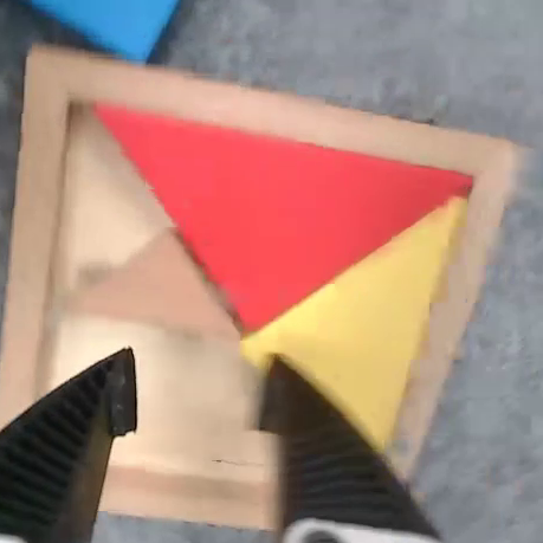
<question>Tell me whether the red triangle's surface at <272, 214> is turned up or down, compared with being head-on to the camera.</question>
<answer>Down</answer>
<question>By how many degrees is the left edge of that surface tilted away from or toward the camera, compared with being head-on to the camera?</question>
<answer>15 deg toward the camera</answer>
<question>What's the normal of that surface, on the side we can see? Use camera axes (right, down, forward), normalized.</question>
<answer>(0.25, 0.27, -0.93)</answer>
